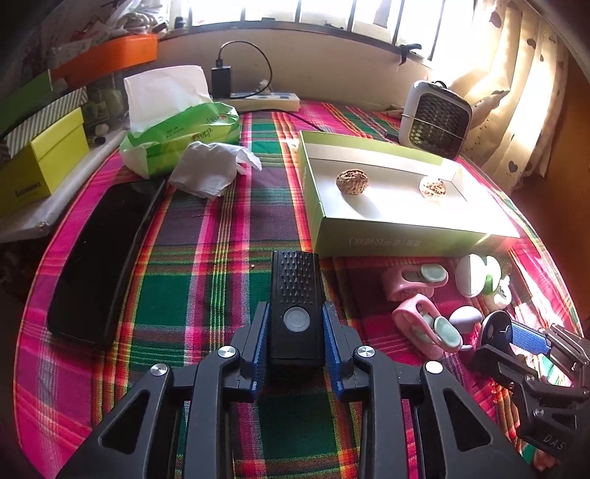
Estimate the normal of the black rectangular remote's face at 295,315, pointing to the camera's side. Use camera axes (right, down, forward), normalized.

x=0.04, y=-0.62, z=-0.78

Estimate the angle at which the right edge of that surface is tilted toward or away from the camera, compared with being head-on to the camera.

away by 2°

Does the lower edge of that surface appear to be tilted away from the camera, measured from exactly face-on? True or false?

false

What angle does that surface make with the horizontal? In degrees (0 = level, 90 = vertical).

5°

